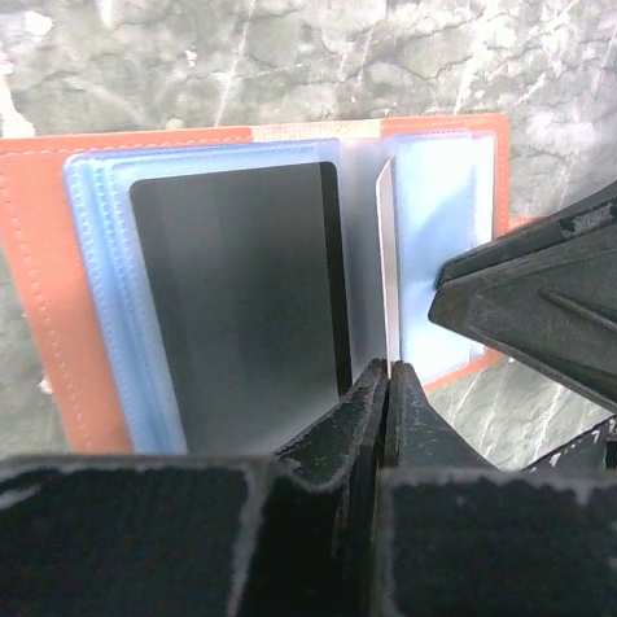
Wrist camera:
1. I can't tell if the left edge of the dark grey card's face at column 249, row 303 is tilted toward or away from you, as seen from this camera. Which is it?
Toward
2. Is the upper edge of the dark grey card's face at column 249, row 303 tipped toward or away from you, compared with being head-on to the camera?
Toward
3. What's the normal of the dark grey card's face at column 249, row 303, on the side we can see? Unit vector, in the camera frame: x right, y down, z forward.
(0.47, 0.25, -0.85)
